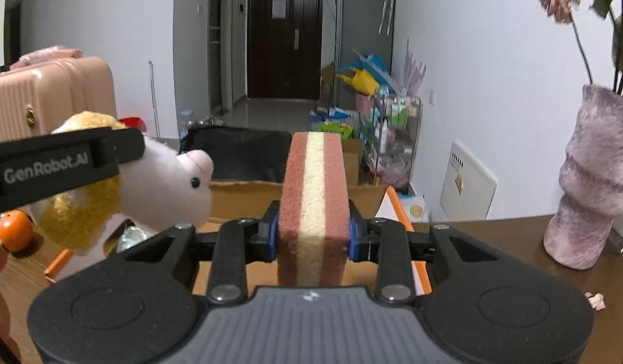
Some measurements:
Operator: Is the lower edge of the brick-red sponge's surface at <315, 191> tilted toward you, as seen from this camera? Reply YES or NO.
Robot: YES
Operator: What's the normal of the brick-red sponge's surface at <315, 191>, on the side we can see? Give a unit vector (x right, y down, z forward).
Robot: (0.07, -0.80, -0.59)
